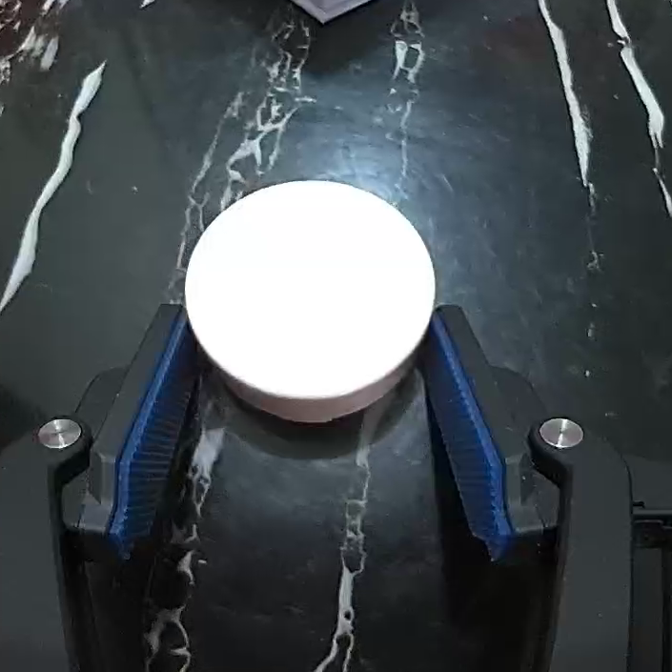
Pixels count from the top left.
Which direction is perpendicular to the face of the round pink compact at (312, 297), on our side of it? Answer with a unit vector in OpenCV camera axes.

(0.03, -0.33, -0.94)

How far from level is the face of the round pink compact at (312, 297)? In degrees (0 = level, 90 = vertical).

2 degrees.

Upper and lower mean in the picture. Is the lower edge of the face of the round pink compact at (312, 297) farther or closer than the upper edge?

Closer.

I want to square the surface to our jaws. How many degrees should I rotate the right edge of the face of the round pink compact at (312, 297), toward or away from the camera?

Turn it 1 degree away from the camera.

